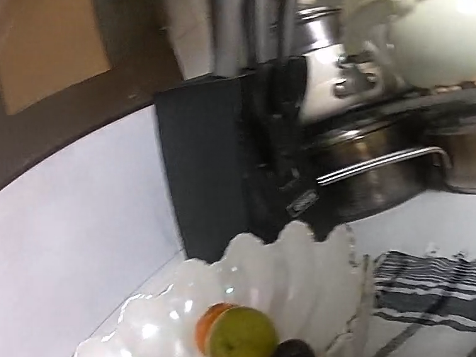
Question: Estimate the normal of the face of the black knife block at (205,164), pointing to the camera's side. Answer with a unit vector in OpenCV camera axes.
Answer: x=-0.64, y=0.34, z=-0.69

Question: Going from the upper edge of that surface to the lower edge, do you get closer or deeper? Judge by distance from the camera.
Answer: Deeper.

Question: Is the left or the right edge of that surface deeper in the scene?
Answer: Left.

